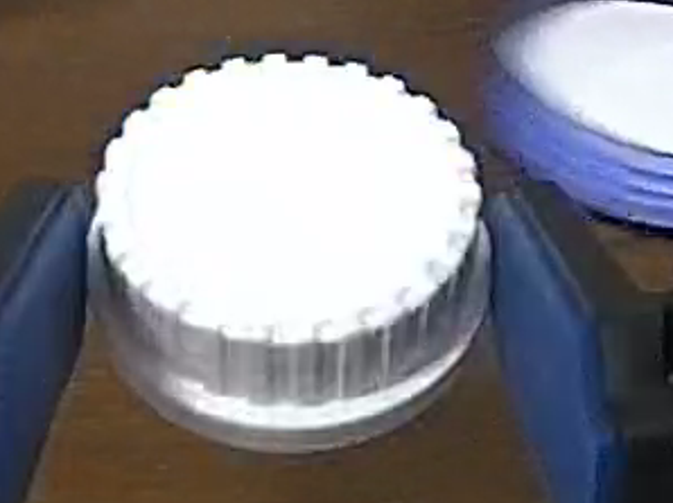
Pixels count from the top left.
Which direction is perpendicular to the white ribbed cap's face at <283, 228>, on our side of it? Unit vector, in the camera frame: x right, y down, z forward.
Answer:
x=0.01, y=-0.65, z=-0.76
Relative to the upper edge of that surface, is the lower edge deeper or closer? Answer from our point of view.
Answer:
closer
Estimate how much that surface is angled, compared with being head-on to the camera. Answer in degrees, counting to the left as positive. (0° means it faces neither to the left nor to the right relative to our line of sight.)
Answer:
1
